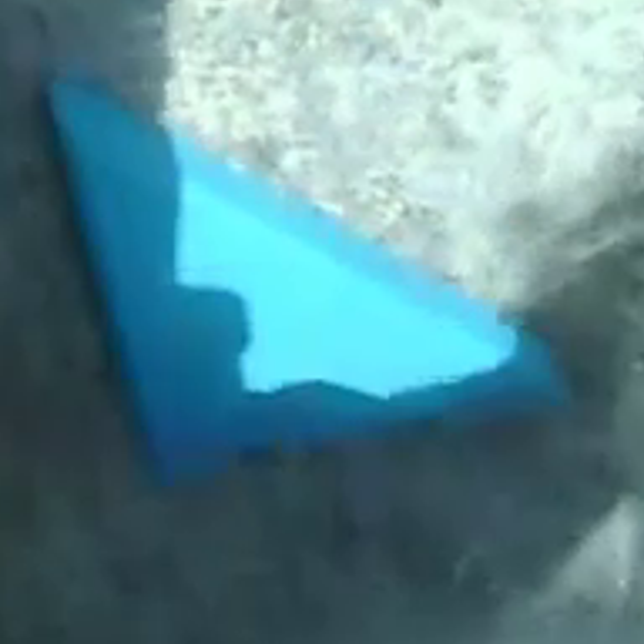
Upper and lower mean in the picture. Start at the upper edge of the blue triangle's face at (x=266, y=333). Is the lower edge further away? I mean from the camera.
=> Yes.
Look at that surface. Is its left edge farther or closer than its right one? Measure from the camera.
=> Closer.
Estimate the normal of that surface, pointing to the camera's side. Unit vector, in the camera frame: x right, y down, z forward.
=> x=0.20, y=0.45, z=-0.87
